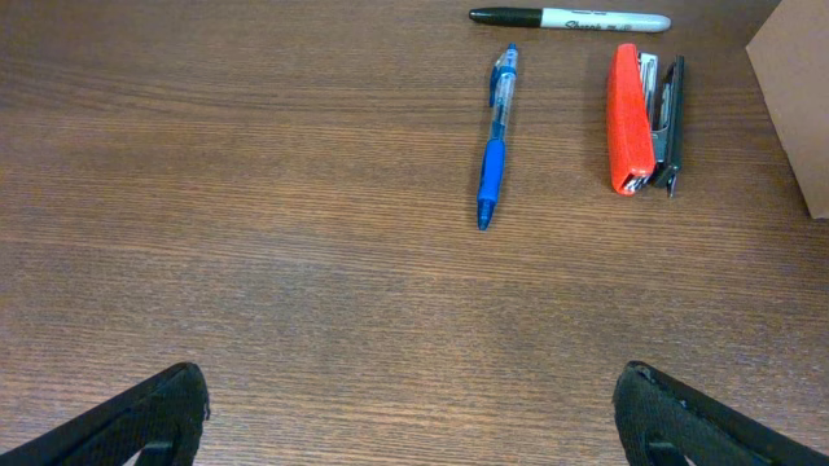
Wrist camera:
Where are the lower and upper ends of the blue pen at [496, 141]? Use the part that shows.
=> [484, 230] and [508, 44]
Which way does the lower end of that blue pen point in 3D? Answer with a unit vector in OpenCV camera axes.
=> x=-0.19, y=0.86, z=-0.48
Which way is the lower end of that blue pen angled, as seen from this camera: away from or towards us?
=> towards
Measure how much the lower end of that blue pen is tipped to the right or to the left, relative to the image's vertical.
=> left by 7°
